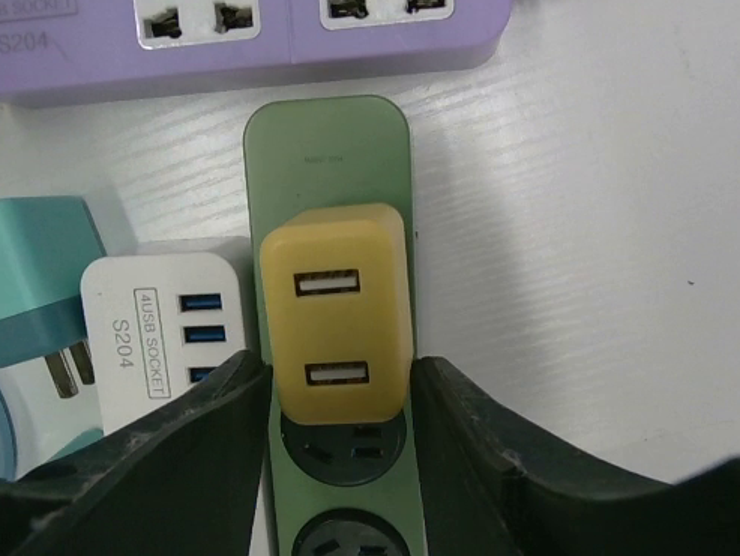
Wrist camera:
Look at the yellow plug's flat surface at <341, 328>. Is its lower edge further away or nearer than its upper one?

further away

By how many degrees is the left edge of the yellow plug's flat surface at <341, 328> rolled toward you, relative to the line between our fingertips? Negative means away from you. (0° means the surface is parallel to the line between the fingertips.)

-3

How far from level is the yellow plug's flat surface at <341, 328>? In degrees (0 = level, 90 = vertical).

4°

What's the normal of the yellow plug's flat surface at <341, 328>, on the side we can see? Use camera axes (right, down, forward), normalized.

(-0.02, 0.22, -0.98)

